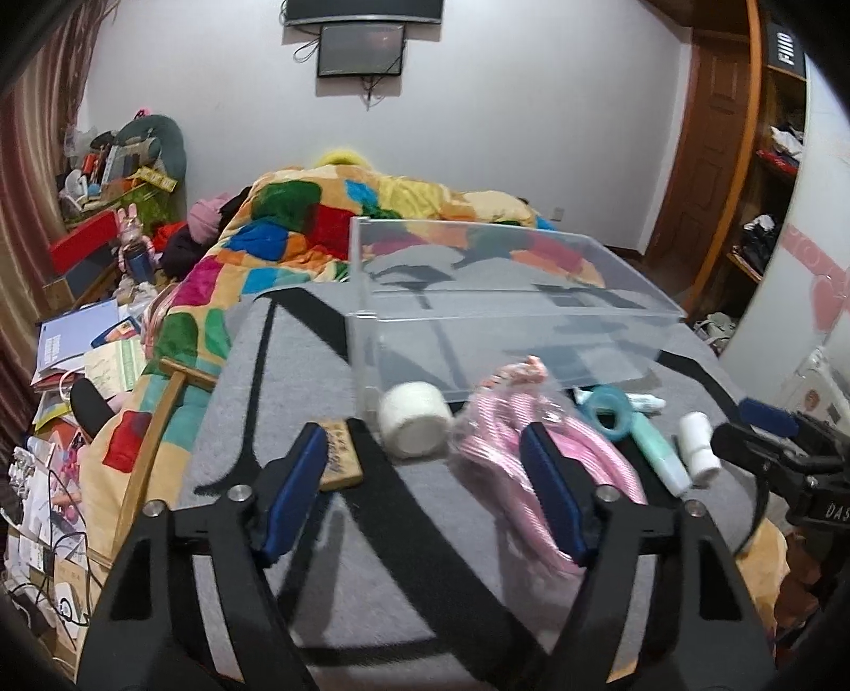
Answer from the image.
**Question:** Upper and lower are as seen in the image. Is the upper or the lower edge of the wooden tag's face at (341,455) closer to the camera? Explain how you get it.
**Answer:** Normal (right, down, forward): (0.11, -0.78, -0.61)
Result: Lower.

